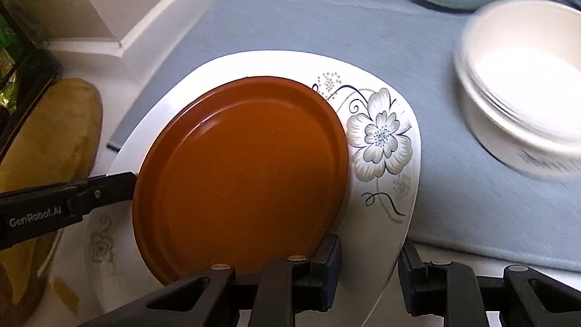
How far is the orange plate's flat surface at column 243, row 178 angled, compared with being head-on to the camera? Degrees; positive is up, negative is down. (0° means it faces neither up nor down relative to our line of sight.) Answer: 16
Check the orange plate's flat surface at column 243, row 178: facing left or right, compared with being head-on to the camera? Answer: Left.
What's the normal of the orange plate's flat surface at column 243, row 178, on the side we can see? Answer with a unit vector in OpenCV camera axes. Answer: (-0.36, -0.28, -0.89)
